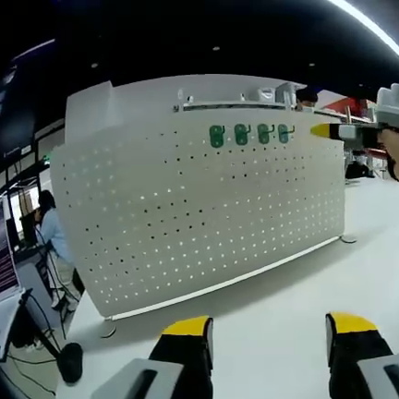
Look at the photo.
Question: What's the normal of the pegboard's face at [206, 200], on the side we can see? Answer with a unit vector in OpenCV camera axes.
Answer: [0.20, 0.12, -0.97]

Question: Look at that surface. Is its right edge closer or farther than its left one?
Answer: farther

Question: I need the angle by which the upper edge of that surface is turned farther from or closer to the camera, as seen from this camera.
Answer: closer by 8 degrees

